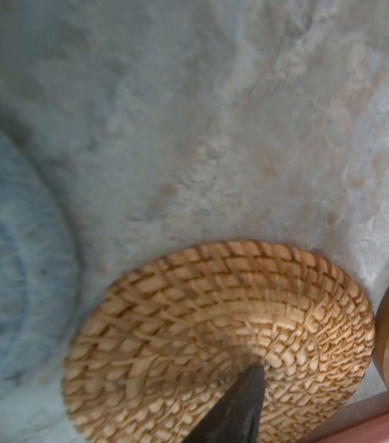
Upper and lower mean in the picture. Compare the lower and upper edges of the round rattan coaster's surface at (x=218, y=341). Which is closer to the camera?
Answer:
Upper
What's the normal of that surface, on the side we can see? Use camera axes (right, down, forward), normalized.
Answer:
(-0.16, 0.39, -0.91)
